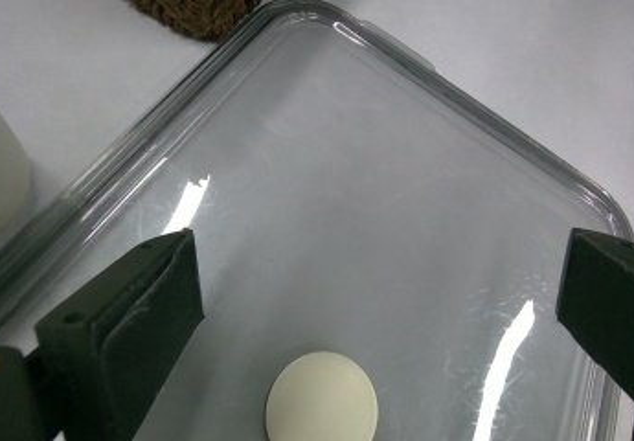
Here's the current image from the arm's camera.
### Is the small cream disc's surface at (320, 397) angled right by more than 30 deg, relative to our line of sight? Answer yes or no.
no

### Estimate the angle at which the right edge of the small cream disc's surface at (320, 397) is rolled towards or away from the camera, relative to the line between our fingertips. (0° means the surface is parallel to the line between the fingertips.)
away by 18 deg

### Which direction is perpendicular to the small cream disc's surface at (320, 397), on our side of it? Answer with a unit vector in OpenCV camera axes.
[0.25, -0.34, -0.90]

